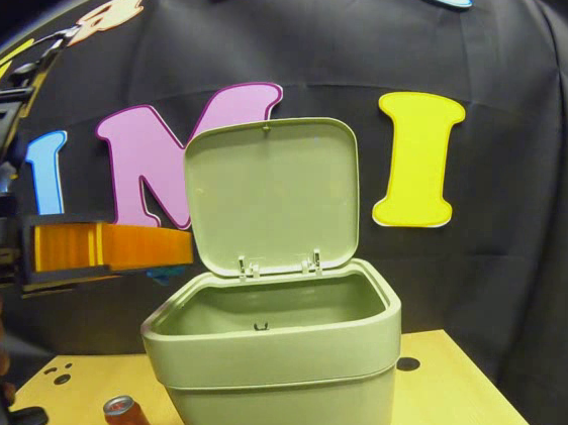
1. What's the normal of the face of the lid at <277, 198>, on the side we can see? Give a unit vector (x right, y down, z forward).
[-0.04, 0.18, -0.98]
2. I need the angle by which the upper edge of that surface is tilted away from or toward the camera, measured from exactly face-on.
8° toward the camera.
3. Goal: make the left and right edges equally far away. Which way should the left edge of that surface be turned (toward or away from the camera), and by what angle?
Turn it 4° toward the camera.
